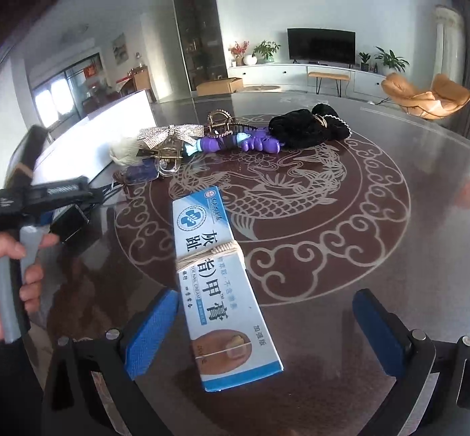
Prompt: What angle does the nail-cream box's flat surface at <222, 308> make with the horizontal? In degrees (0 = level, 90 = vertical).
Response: 2°

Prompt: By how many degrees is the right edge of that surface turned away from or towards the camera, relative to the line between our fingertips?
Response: towards the camera by 5°

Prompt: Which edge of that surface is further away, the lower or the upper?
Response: the upper edge

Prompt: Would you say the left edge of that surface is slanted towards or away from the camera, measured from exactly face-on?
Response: away from the camera

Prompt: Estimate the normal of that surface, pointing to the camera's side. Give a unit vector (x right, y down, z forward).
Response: x=-0.18, y=-0.71, z=-0.68

